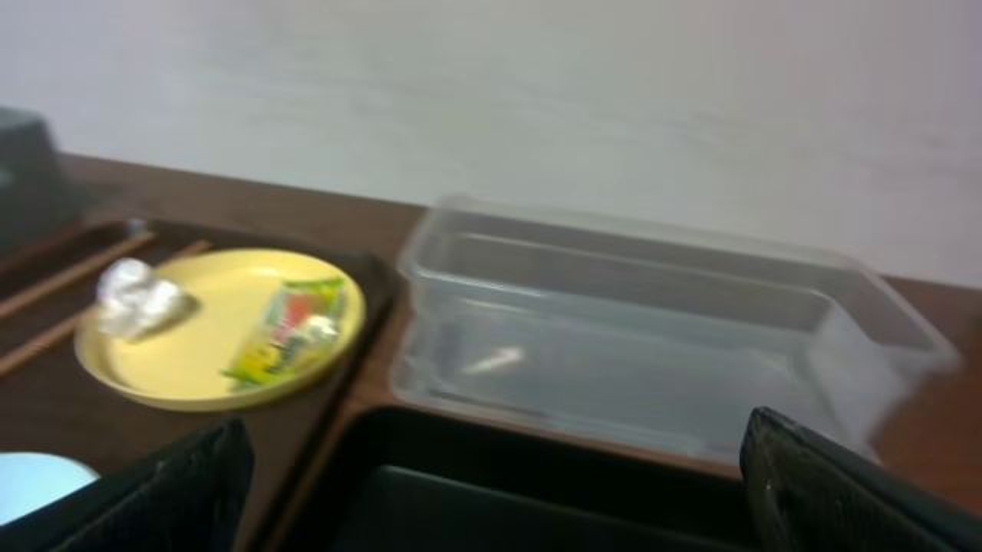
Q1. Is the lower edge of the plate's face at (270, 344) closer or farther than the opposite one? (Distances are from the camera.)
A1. closer

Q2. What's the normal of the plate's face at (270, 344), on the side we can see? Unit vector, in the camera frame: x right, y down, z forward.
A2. [-0.01, -0.85, -0.53]

